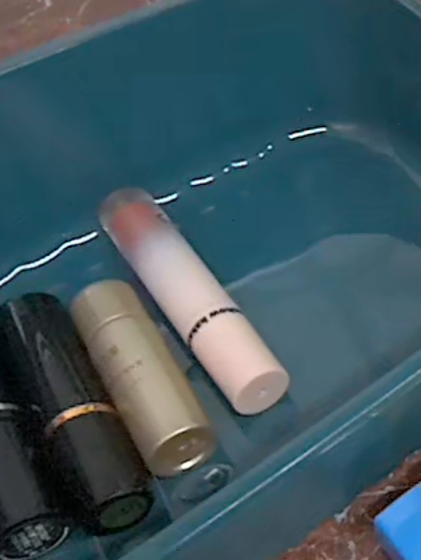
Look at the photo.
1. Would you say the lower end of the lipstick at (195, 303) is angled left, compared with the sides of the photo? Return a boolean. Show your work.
Ends: lower (270, 406); upper (115, 192)
Result: false
